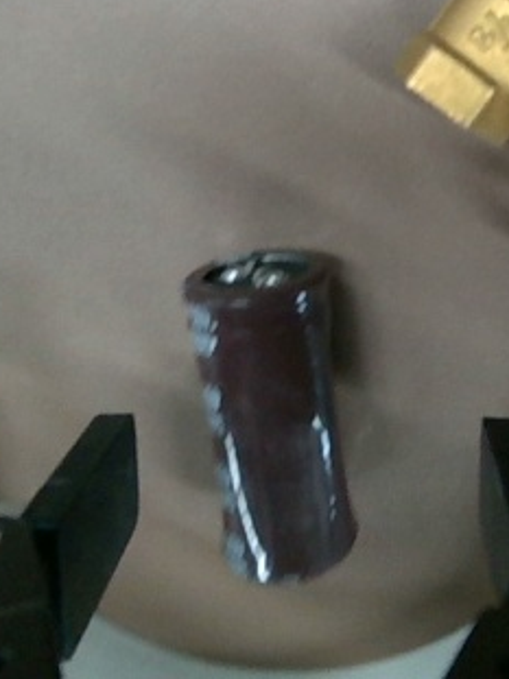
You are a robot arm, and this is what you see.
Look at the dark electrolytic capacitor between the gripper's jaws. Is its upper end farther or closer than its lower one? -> Closer
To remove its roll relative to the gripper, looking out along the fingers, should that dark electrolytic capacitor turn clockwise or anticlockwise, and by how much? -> Turn it 4 degrees clockwise
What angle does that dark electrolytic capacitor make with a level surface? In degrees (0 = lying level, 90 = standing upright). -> 1 degree
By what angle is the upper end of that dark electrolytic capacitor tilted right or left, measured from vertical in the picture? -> 7 degrees left
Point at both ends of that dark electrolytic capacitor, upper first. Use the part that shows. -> (255, 252) and (293, 582)
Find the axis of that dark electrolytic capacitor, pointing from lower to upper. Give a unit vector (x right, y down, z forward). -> (-0.12, -0.93, -0.35)
